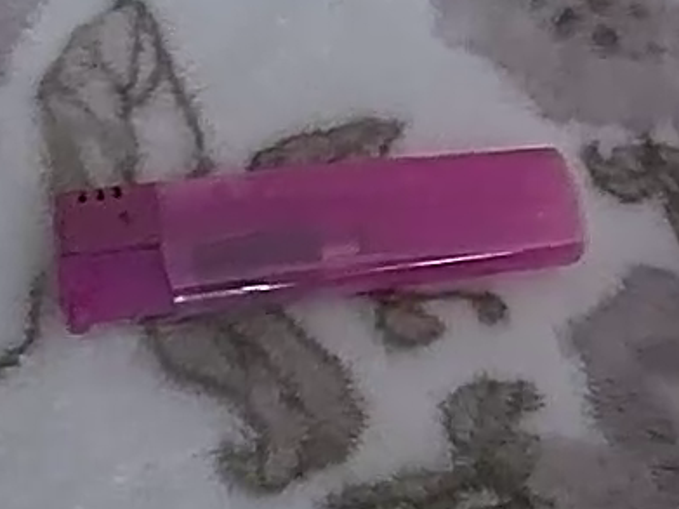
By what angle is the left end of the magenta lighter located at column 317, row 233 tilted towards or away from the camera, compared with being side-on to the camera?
18 deg towards
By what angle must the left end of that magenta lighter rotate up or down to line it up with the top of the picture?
Turn it 6 deg up
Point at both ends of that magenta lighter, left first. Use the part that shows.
column 54, row 263 and column 580, row 209
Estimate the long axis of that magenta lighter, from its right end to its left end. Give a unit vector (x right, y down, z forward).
x=-0.94, y=0.10, z=-0.31
